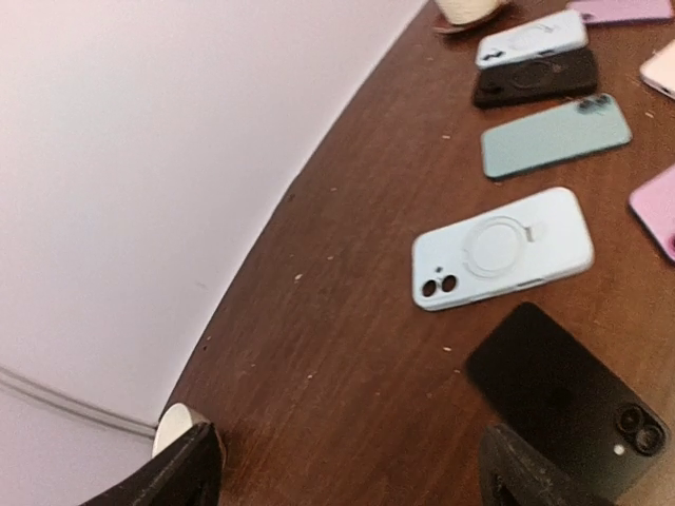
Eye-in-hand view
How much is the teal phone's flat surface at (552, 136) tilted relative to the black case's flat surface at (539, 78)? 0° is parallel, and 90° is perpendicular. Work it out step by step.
Normal (right, down, forward): (-0.66, -0.47, -0.59)
Other normal: (-0.65, -0.46, -0.60)
Result: 1 deg
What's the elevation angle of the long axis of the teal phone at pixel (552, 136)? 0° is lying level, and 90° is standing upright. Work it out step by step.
Ends: right (626, 116); left (479, 158)
Axis, left to right (right, down, forward): (0.72, -0.18, -0.67)
Up: (-0.66, -0.48, -0.58)
Result: 0 deg
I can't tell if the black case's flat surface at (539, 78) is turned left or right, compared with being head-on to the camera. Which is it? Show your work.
Normal (right, down, forward): (-0.65, -0.46, -0.60)
Result: left
